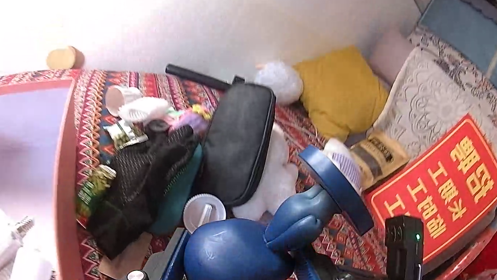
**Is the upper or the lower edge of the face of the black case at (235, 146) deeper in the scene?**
The upper edge

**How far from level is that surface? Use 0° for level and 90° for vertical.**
47°

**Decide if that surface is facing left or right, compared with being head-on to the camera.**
Left

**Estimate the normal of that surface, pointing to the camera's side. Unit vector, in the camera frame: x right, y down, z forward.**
(-0.22, -0.45, -0.86)

